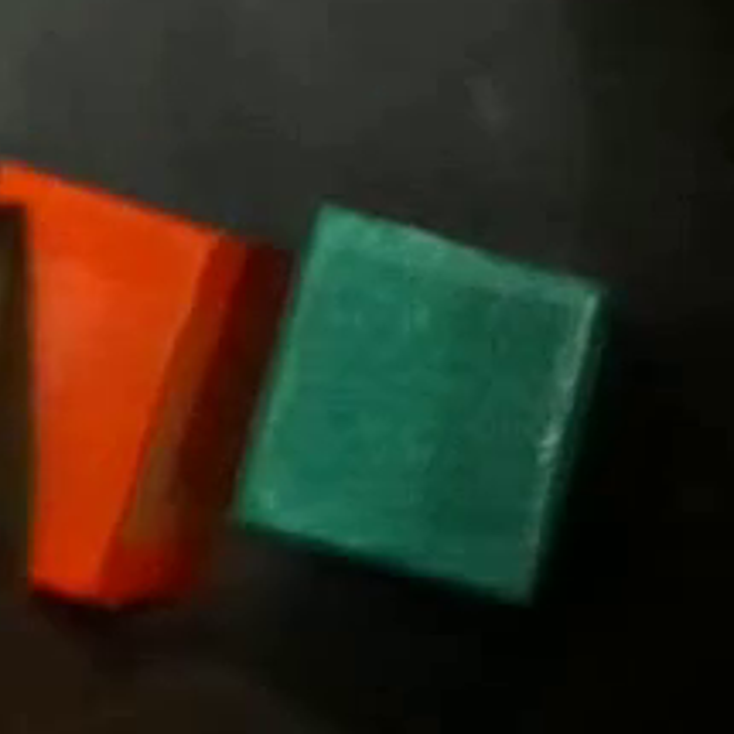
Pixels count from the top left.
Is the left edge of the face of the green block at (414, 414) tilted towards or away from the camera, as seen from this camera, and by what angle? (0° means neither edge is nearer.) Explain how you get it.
Normal (right, down, forward): x=-0.03, y=0.04, z=-1.00
Result: 1 degree away
